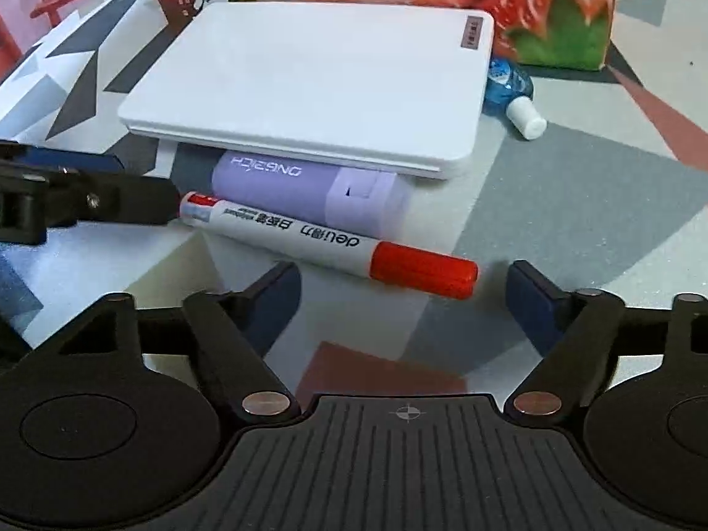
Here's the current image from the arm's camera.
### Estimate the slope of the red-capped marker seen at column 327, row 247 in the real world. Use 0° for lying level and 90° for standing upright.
1°

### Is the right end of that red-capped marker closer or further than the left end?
closer

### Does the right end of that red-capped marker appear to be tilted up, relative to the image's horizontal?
no

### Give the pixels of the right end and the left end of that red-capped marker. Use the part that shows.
column 477, row 283 and column 180, row 204

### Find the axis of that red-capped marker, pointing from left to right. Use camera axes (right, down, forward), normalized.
x=0.90, y=0.23, z=-0.37

